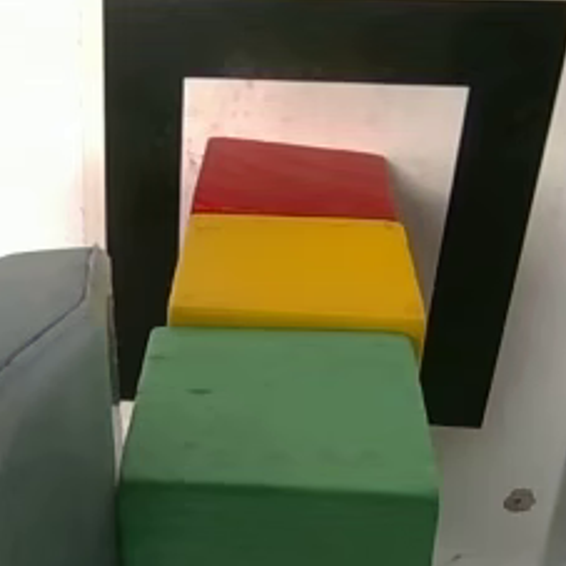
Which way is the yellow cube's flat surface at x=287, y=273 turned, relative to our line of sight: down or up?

up

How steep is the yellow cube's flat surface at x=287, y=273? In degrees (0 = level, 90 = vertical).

88°

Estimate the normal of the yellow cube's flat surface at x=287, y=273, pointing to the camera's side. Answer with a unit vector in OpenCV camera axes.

(0.06, -0.90, -0.42)

